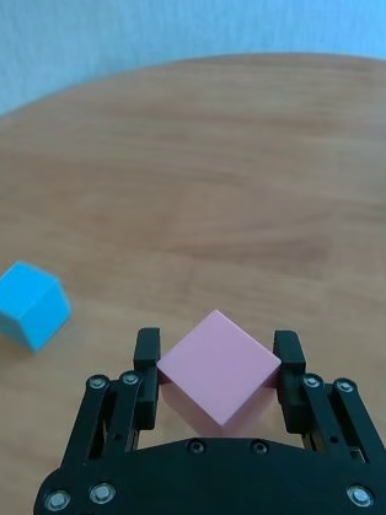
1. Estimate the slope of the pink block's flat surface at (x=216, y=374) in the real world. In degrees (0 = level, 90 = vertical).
4°
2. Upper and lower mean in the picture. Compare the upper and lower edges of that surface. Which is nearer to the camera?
the lower edge
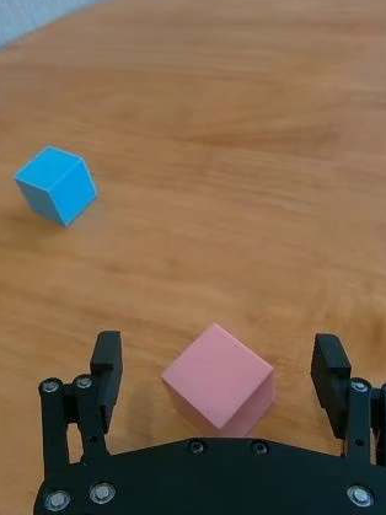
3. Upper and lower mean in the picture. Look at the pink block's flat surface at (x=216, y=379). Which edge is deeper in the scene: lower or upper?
the upper edge
